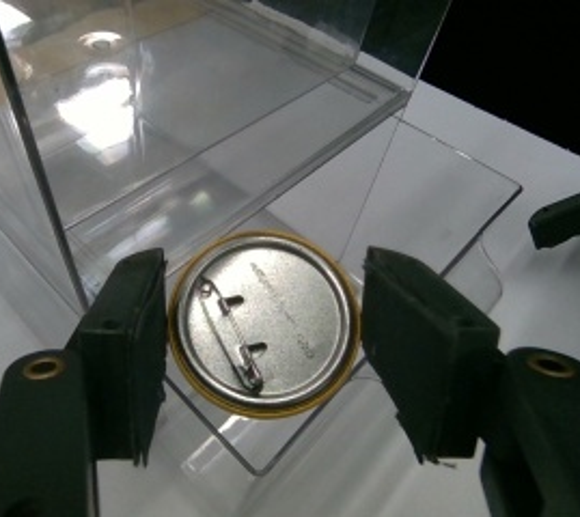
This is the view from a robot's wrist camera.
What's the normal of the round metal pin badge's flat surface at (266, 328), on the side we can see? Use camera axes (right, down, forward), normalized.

[0.17, -0.37, -0.91]

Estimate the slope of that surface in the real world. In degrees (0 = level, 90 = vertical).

16 deg

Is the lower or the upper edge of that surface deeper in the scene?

upper

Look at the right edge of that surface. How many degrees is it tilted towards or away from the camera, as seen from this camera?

away by 7 deg

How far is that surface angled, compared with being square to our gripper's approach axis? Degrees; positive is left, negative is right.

-2

